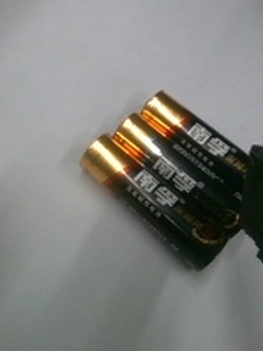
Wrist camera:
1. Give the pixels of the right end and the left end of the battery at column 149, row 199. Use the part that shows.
column 213, row 259 and column 91, row 145
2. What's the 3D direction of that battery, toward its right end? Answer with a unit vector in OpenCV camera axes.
x=0.72, y=0.67, z=-0.18
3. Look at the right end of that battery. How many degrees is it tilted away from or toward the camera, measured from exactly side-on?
toward the camera by 6 deg
